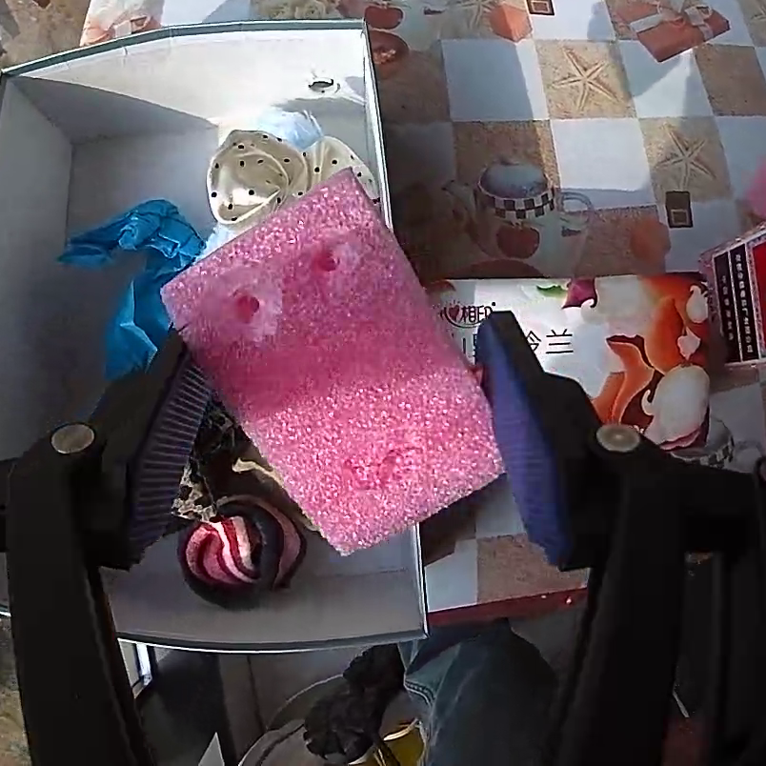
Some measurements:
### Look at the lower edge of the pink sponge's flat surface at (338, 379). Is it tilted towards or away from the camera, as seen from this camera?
away from the camera

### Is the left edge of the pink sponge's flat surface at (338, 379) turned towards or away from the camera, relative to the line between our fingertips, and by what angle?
towards the camera by 2°

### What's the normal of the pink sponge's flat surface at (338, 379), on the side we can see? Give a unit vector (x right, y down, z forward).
(0.11, 0.31, -0.95)

